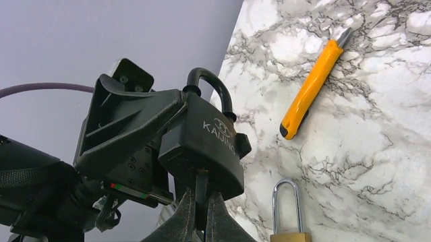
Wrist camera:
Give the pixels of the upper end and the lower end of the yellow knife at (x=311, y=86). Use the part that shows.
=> (x=346, y=26) and (x=282, y=137)
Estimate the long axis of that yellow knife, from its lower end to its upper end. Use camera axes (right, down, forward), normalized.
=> x=0.43, y=-0.89, z=-0.16
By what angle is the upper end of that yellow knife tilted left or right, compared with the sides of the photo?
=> 30° right
